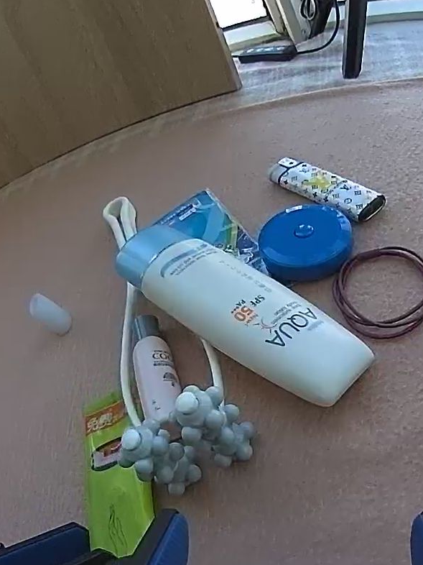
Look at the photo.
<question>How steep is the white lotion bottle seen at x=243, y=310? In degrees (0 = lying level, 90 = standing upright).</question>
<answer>10 deg</answer>
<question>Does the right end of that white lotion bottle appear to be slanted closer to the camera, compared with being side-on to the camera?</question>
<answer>Yep</answer>
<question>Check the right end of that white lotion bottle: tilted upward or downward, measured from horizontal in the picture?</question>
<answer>Down</answer>
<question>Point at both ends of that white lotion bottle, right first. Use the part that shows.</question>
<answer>x=355, y=387 and x=129, y=235</answer>
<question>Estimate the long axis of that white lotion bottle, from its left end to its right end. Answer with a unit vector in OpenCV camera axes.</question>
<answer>x=0.68, y=0.45, z=-0.58</answer>
